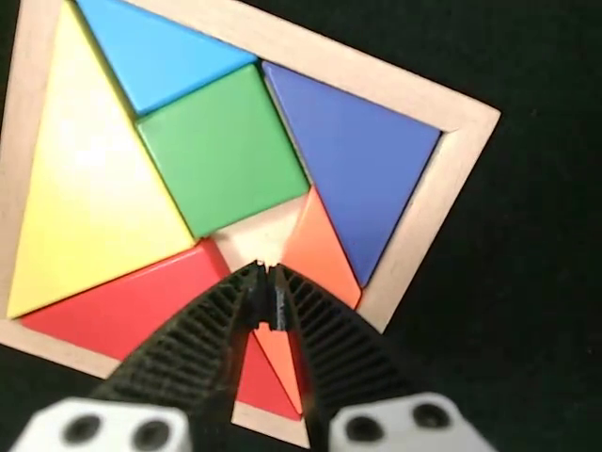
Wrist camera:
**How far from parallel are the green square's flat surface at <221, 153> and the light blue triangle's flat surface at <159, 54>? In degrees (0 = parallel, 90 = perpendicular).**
1°

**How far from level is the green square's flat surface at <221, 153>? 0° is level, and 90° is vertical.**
1°

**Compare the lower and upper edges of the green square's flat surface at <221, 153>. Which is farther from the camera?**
lower

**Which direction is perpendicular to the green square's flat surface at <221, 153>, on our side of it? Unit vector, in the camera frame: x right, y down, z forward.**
[-0.04, 0.34, -0.94]

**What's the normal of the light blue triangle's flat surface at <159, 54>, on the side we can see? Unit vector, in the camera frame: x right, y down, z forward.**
[-0.06, 0.34, -0.94]

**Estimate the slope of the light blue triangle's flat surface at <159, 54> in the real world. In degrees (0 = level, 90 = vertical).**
2°

